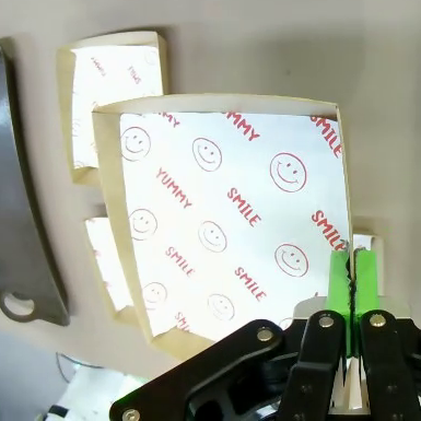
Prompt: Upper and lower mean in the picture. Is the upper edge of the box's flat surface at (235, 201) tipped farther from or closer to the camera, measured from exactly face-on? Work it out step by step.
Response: Normal (right, down, forward): [-0.54, 0.35, -0.76]
Result: Closer to the camera

